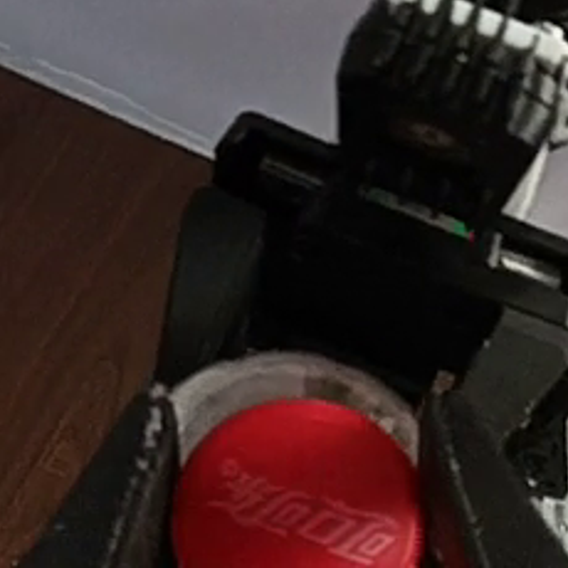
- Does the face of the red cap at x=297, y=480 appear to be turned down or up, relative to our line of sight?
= Up
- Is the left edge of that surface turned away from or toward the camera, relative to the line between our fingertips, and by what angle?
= 0°
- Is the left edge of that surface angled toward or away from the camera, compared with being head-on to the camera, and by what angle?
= 0°
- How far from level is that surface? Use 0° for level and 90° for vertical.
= 24°
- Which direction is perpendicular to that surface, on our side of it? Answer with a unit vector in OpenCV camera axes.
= [-0.02, -0.46, -0.89]
